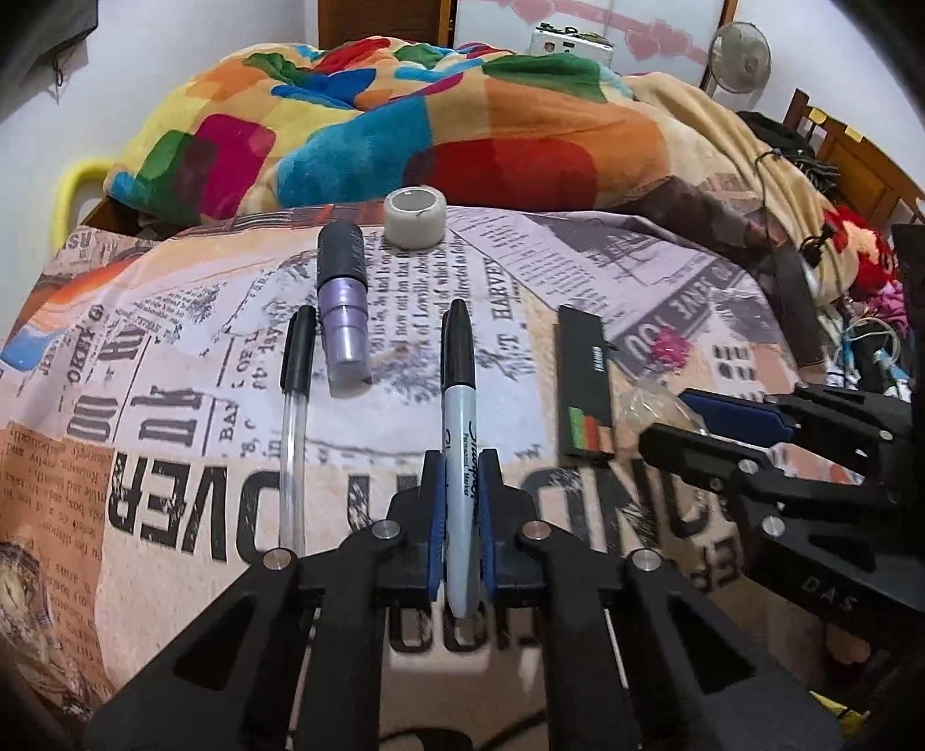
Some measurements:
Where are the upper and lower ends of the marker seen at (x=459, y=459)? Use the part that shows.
(x=456, y=298) and (x=463, y=618)
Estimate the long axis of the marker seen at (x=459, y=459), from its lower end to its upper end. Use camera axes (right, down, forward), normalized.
x=-0.02, y=-0.85, z=0.52
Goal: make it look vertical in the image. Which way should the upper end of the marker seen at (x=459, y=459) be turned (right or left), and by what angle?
turn it 1 deg right
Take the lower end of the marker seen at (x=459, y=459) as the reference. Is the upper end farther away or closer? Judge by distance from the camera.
farther away
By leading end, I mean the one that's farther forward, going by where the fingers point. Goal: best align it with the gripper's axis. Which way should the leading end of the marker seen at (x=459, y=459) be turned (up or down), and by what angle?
turn it 43 deg down
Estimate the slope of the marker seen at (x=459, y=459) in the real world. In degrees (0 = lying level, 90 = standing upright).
0 deg
